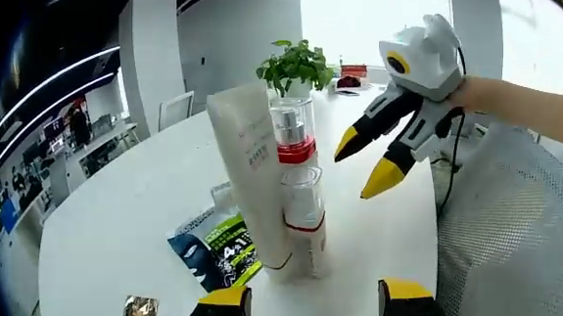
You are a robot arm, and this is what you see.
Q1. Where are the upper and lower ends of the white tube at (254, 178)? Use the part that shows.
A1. (236, 86) and (279, 269)

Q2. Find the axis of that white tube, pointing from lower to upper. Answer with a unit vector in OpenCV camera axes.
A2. x=-0.14, y=-0.91, z=-0.39

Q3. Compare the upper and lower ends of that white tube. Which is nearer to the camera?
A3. the upper end

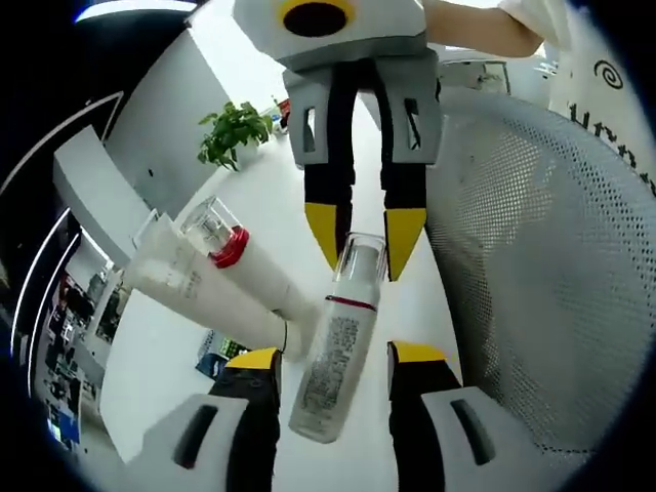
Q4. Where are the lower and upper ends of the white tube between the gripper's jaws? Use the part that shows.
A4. (310, 439) and (369, 234)

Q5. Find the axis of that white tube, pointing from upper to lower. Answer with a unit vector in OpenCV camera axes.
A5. x=-0.28, y=0.86, z=-0.42

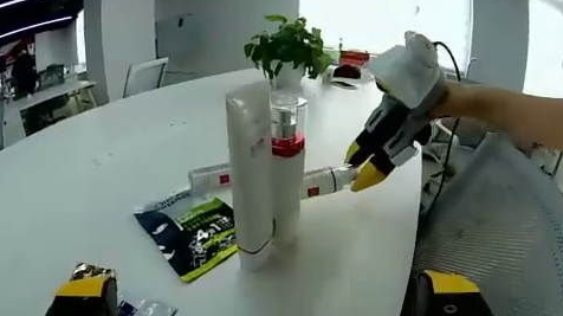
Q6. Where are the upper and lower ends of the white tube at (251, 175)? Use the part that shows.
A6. (248, 82) and (255, 269)

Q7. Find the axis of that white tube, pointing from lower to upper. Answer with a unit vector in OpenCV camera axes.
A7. x=0.02, y=-0.90, z=-0.43

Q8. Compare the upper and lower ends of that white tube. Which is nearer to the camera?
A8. the upper end

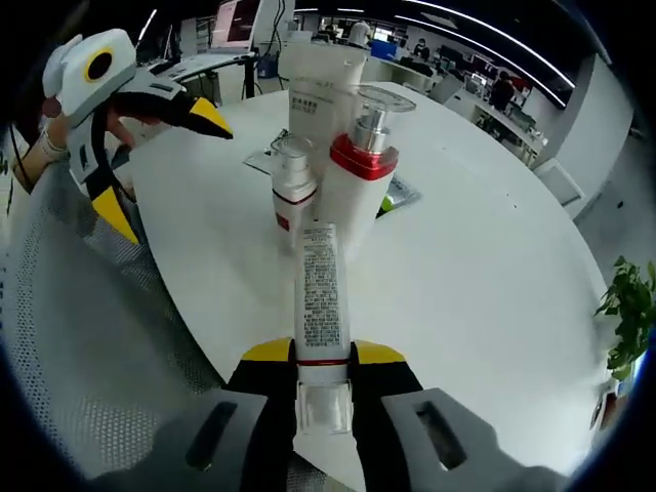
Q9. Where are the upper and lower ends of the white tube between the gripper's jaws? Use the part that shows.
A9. (318, 222) and (326, 433)

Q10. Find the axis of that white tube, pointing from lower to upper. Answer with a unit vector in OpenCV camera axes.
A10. x=-0.04, y=-0.89, z=0.46

